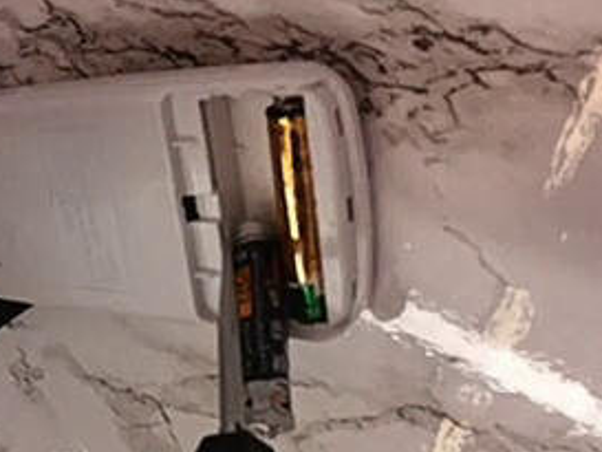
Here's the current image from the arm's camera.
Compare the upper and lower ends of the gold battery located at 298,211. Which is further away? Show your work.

Ends: upper 284,99; lower 310,323
Axis, lower to upper (right, down, forward): (-0.10, -0.92, -0.38)
Result: lower

